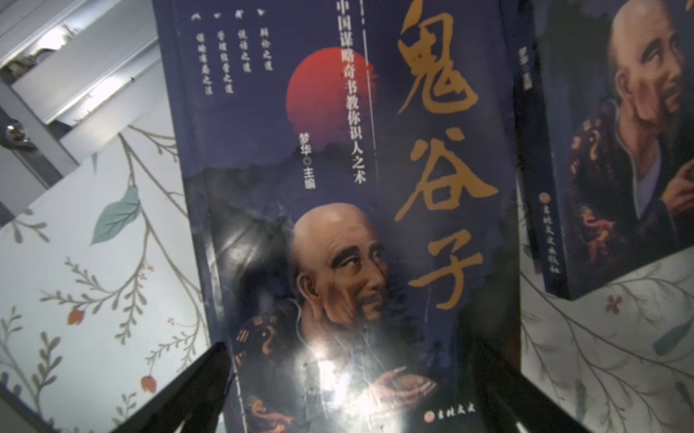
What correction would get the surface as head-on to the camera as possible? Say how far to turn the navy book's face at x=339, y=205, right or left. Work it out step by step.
Normal (right, down, forward): (0.10, 0.10, -0.99)
Result: turn it left by 4°
